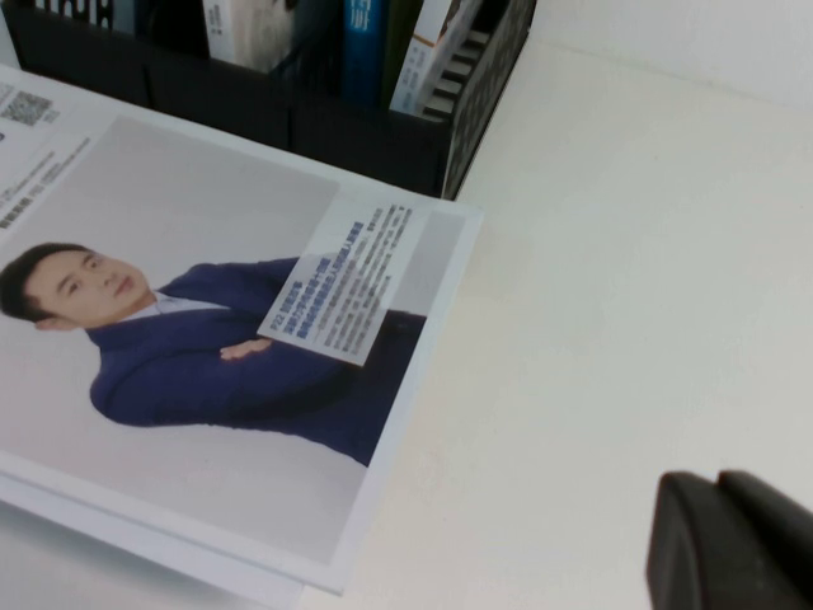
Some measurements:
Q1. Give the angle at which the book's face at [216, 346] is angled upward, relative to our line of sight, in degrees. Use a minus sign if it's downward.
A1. 37

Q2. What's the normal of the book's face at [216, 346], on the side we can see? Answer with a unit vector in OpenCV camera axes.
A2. [0.10, -0.65, -0.75]

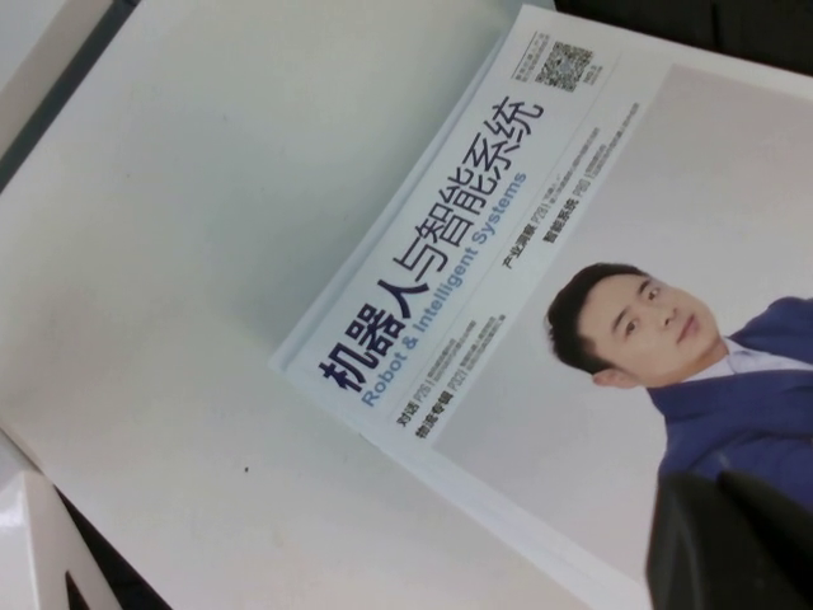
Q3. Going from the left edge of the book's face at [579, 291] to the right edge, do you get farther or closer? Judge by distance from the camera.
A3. closer

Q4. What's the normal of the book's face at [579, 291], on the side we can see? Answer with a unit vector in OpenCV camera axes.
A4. [-0.37, -0.39, -0.85]

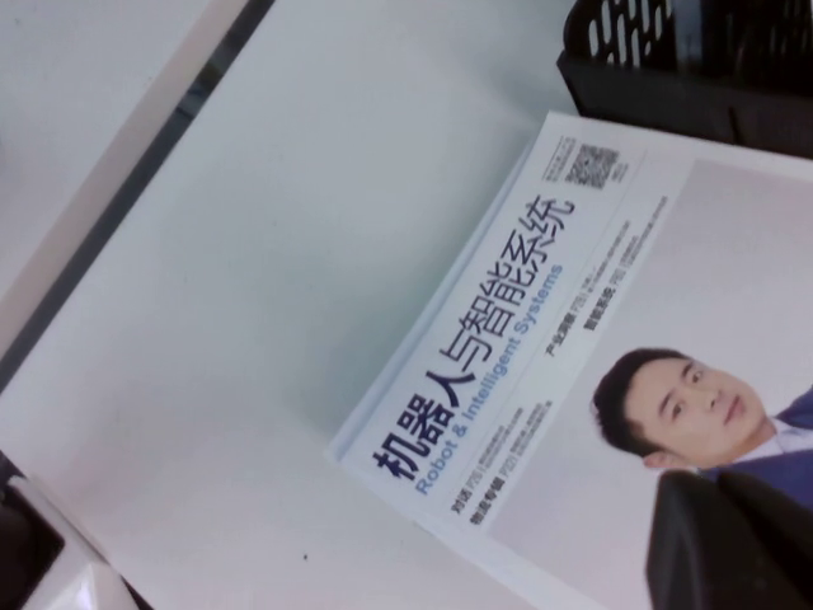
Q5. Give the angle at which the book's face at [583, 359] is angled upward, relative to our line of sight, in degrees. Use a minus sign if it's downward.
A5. 24

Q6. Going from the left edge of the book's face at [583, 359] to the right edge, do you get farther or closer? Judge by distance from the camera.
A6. closer

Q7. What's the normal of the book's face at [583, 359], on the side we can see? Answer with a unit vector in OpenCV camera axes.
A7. [-0.43, -0.45, -0.78]

